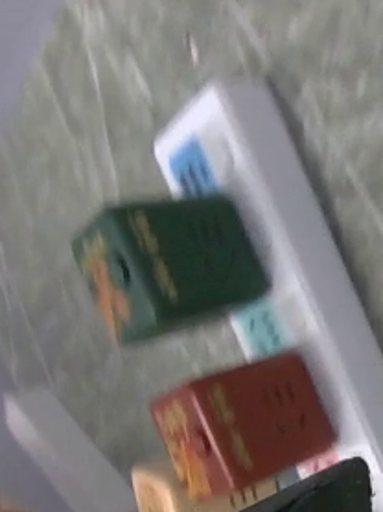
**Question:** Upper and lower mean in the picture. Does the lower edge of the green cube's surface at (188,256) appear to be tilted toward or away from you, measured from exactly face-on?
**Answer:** Toward

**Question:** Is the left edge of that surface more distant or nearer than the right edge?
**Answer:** Nearer

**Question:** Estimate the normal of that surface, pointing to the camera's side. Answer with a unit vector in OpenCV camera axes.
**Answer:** [0.37, -0.30, -0.88]

